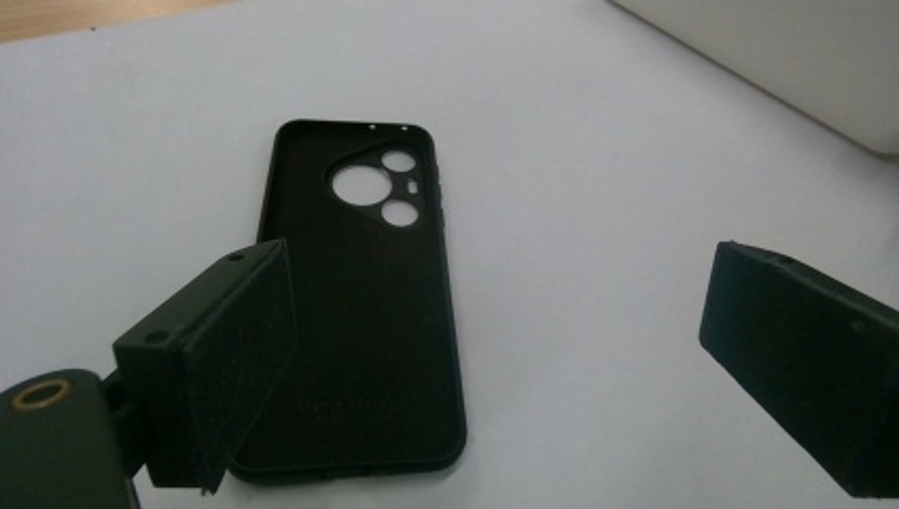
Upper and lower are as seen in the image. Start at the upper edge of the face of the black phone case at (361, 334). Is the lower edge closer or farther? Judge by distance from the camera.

Closer.

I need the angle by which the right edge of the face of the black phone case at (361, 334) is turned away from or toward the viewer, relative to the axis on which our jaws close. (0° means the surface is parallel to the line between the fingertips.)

Away from the viewer by 8°.

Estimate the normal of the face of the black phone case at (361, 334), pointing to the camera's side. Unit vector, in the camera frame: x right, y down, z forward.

[0.13, -0.59, -0.80]

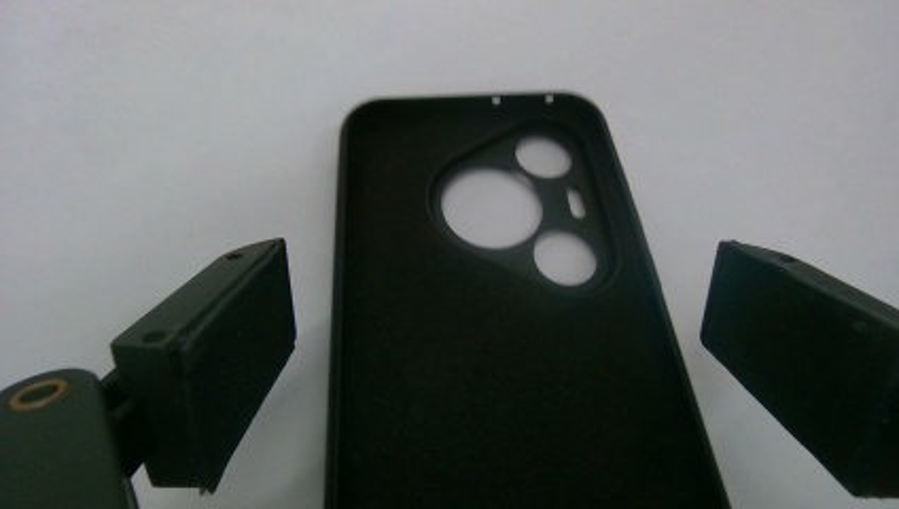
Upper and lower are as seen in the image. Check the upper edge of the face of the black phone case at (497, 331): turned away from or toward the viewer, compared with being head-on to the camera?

Away from the viewer.

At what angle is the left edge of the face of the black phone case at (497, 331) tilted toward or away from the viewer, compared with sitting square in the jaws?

Toward the viewer by 2°.

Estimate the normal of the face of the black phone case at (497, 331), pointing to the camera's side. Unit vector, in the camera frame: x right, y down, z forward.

[0.03, -0.49, -0.87]

